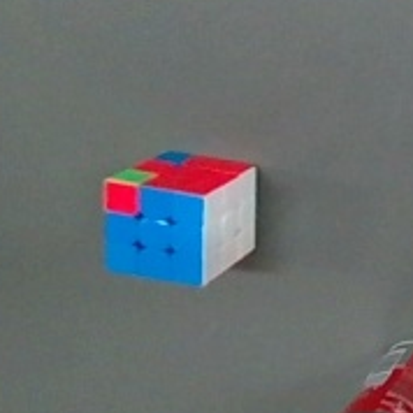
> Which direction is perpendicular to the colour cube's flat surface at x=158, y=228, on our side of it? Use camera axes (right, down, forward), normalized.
(-0.51, 0.28, -0.81)
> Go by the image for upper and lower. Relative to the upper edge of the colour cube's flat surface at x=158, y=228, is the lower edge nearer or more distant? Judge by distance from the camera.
More distant
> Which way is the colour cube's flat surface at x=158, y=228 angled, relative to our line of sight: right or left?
Left
